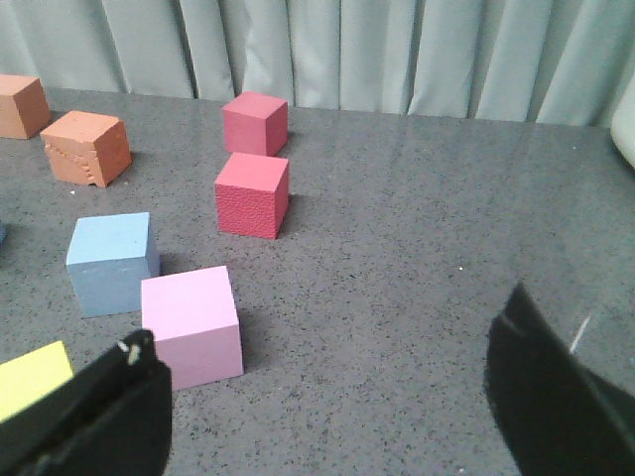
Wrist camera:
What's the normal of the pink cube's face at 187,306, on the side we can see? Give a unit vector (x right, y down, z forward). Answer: (0.04, -0.76, -0.65)
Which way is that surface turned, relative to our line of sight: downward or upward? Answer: up
